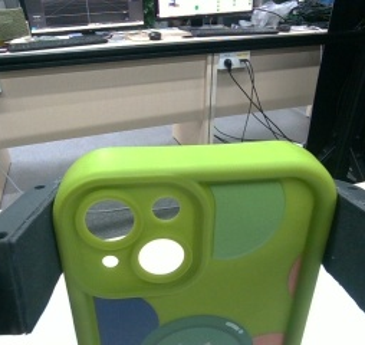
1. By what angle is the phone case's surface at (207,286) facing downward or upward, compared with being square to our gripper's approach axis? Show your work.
Normal (right, down, forward): (0.13, 0.31, -0.94)
Fingers: (-0.05, -0.30, 0.95)
Result: Downward by 1 degree
